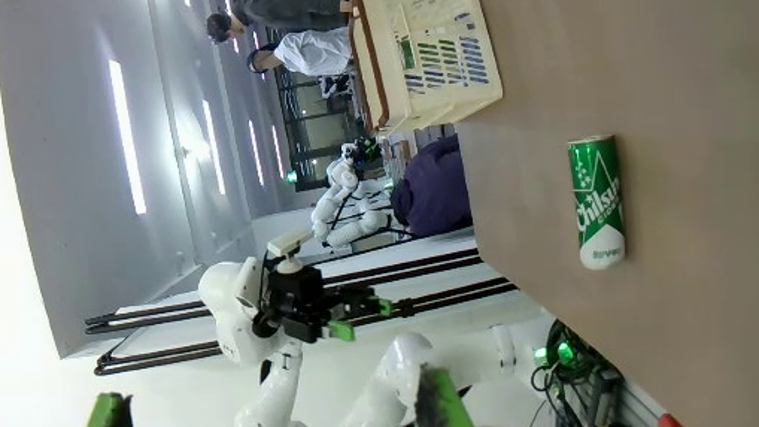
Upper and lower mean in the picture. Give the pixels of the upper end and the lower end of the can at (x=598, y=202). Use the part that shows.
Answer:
(x=589, y=137) and (x=604, y=268)
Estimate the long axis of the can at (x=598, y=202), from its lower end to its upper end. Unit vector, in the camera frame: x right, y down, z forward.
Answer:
(-0.17, -0.98, -0.10)
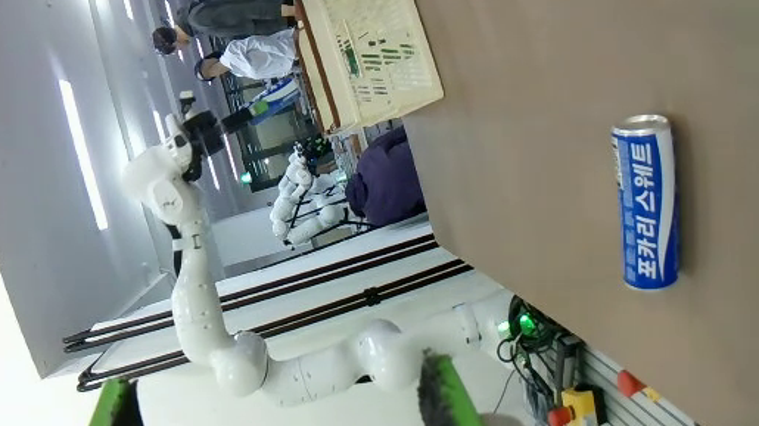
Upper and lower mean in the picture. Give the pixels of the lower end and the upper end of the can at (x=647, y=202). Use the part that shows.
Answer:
(x=653, y=289) and (x=635, y=115)
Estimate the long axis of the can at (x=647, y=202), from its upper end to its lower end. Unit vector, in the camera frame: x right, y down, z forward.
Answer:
(0.26, 0.93, 0.26)
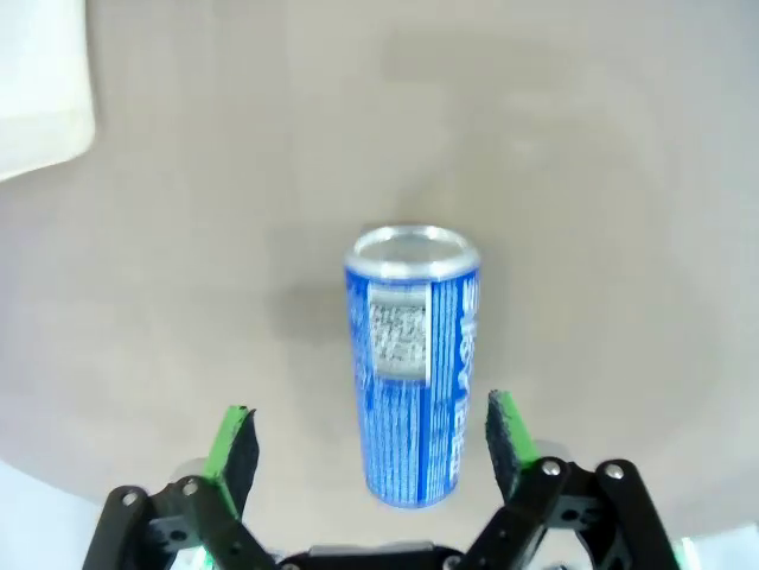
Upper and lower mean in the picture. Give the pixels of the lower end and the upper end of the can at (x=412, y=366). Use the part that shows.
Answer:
(x=412, y=507) and (x=409, y=225)
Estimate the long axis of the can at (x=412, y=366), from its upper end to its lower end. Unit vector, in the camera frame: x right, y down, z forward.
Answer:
(0.05, 0.92, 0.39)
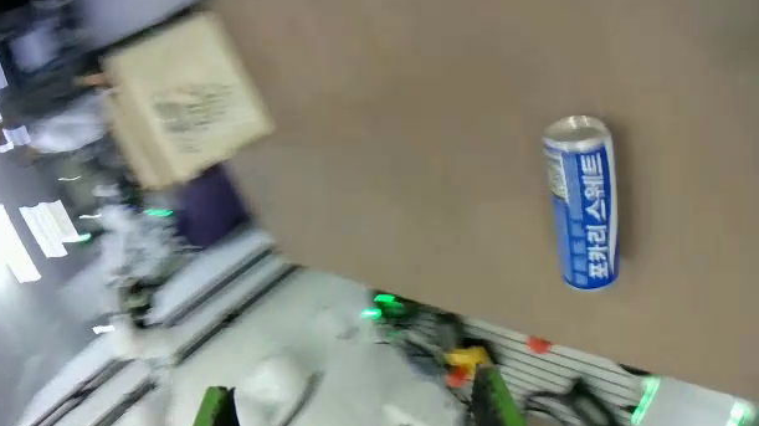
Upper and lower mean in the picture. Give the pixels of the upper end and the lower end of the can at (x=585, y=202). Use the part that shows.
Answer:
(x=574, y=115) and (x=591, y=290)
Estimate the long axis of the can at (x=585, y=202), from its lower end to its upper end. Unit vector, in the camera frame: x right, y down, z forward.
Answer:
(-0.31, -0.86, -0.41)
